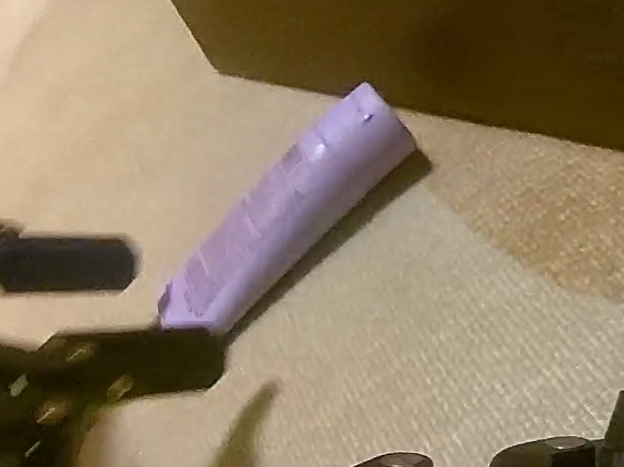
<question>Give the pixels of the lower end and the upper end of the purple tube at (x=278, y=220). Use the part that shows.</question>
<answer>(x=171, y=336) and (x=392, y=110)</answer>
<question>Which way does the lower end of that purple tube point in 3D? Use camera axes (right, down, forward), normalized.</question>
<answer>(-0.71, 0.68, 0.19)</answer>
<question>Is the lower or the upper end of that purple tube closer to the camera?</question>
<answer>the upper end</answer>
